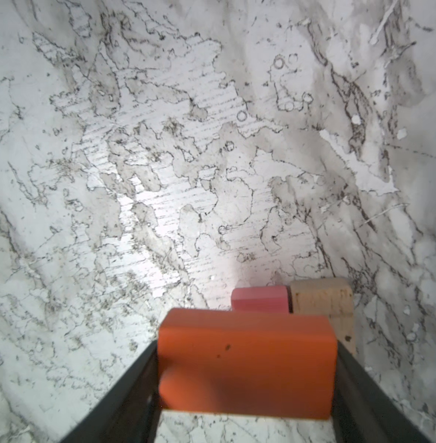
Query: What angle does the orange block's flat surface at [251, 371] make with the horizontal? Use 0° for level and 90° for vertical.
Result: 2°
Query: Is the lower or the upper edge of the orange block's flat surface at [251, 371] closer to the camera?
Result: upper
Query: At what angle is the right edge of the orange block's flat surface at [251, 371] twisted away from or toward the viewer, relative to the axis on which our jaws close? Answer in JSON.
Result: {"direction": "toward", "degrees": 3}
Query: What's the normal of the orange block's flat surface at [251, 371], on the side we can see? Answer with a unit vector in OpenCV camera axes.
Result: (-0.16, 0.14, -0.98)
